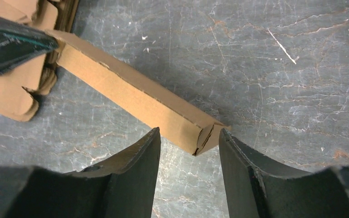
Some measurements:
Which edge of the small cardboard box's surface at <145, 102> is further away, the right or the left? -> left
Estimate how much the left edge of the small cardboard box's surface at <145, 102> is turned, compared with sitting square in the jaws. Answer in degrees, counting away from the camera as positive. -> 24
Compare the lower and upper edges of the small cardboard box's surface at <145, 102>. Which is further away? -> lower
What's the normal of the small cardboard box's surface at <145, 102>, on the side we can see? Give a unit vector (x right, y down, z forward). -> [-0.49, 0.15, -0.86]
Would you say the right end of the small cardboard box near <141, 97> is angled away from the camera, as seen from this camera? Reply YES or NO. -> NO
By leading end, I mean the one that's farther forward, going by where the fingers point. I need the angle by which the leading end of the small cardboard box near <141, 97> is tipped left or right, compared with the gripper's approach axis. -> left by 55°
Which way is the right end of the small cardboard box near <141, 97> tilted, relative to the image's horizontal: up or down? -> down
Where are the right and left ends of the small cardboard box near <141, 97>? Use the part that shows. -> <218, 146> and <43, 34>
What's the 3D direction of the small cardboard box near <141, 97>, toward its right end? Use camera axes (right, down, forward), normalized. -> [0.79, 0.50, -0.36]
